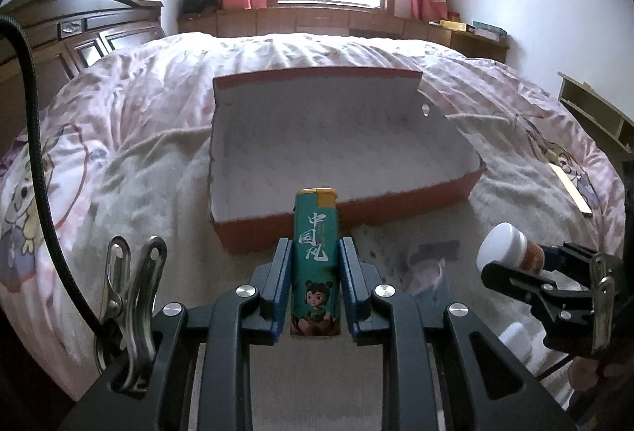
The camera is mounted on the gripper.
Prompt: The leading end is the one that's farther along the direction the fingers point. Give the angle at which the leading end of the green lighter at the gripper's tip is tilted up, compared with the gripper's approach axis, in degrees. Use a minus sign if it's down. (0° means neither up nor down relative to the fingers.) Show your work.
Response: Ends: upper 315,188; lower 315,336
Axis, lower to upper (right, down, forward): [0.00, -0.90, 0.44]
Fingers: [-0.01, -0.39, 0.92]
Result: 41

